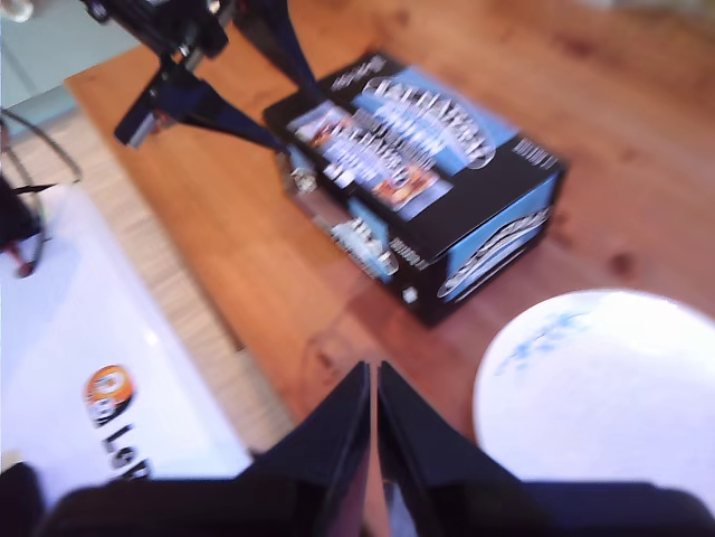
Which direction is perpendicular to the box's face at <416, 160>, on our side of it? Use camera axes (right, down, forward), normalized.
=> [-0.09, -0.60, -0.80]
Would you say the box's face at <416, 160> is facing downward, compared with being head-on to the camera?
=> no
